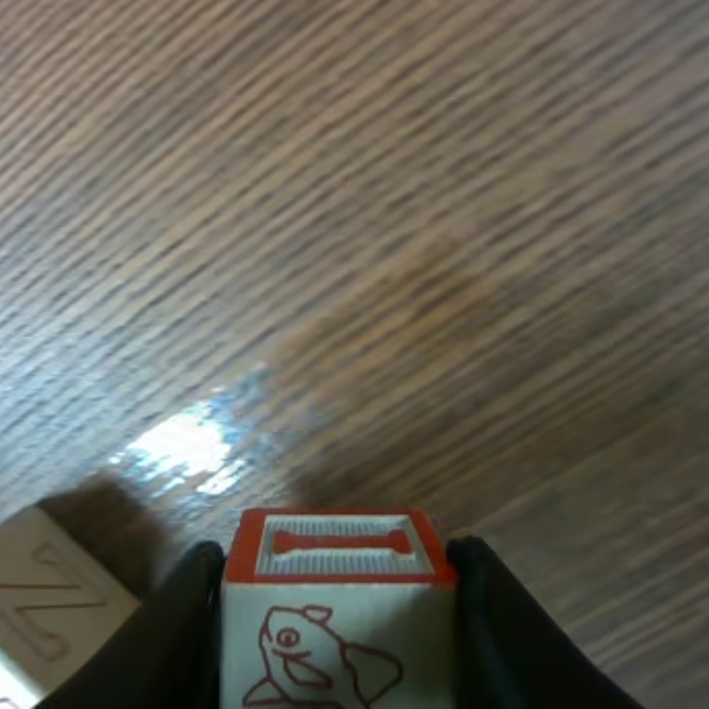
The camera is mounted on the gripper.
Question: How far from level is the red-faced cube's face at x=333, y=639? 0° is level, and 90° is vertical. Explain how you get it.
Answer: Normal (right, down, forward): [0.08, 0.05, -1.00]
Up: [-0.12, 0.14, -0.98]
Result: 12°

